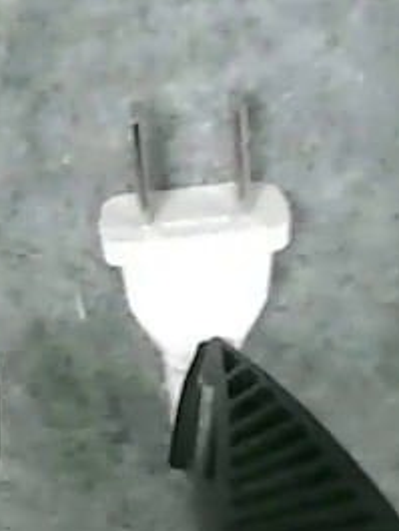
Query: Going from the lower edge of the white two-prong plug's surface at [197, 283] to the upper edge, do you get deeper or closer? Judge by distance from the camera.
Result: closer
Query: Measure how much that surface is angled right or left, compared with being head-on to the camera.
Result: 8° right
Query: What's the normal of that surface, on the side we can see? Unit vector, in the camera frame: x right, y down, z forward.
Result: (0.11, 0.58, -0.80)
